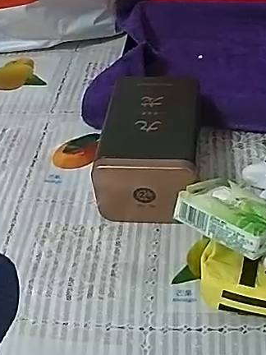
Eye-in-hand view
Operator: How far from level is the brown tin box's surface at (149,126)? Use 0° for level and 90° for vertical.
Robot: 0°
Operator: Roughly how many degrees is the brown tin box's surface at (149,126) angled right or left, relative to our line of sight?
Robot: Left by 6°
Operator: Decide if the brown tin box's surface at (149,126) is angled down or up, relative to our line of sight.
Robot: Up
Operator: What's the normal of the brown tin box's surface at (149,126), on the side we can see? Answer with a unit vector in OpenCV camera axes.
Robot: [-0.10, -0.69, -0.72]
